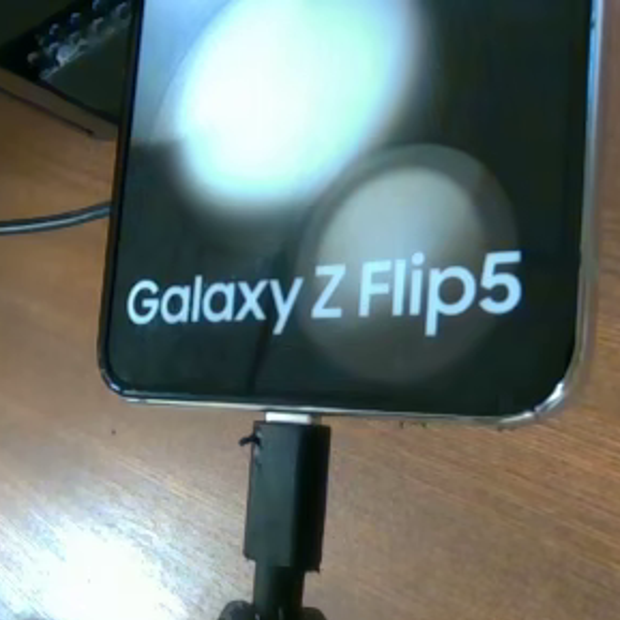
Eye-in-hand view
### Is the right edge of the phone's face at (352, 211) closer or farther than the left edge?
closer

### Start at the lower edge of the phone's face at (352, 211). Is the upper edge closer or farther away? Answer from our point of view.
farther away

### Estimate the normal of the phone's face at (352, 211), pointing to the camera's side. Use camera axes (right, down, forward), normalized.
x=-0.46, y=-0.18, z=-0.87

